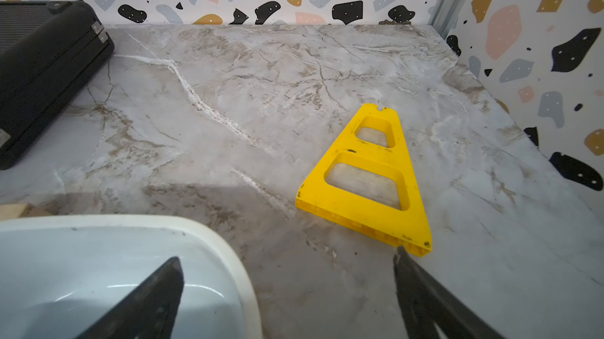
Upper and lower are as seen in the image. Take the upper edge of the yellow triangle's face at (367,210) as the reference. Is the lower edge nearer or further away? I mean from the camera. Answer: nearer
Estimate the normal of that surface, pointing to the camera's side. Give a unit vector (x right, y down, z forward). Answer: (0.03, -0.54, -0.84)
